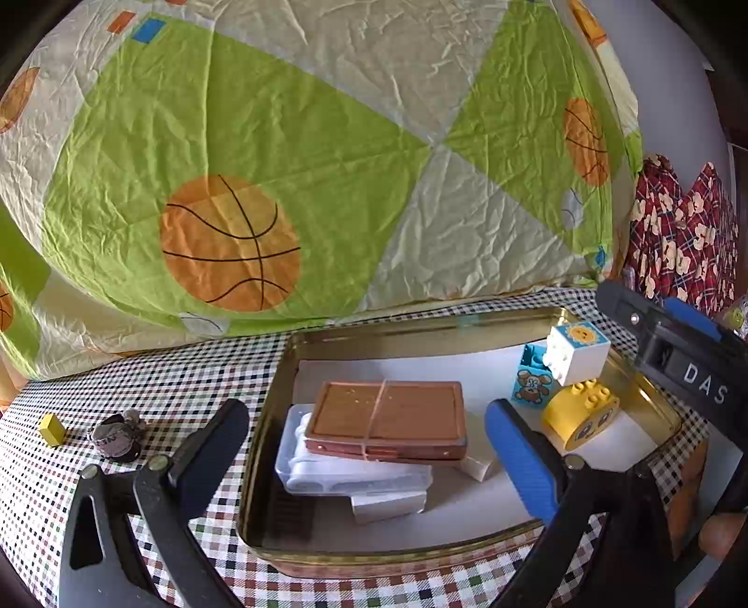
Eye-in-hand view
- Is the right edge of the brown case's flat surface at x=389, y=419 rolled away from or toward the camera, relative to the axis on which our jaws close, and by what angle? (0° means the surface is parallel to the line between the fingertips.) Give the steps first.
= Normal (right, down, forward): (-0.09, -0.87, -0.48)
Line between the fingertips: (1.00, 0.01, 0.04)
Result: 7° toward
